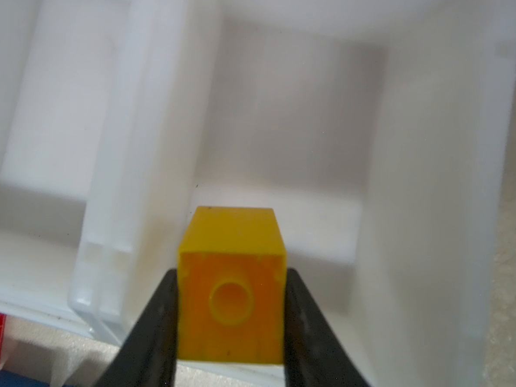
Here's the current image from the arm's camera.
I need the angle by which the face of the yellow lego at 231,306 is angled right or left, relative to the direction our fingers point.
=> 4° left.
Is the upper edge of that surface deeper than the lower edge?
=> No.
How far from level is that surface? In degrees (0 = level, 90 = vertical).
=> 3°.
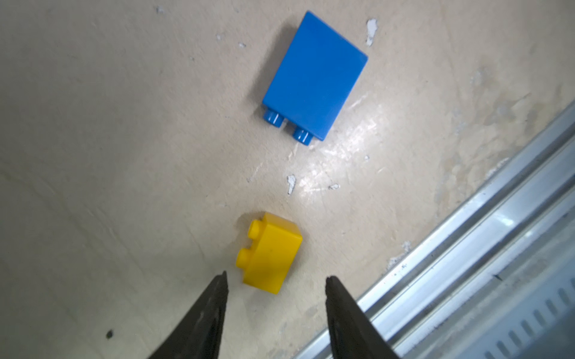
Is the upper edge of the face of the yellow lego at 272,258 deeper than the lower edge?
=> No.
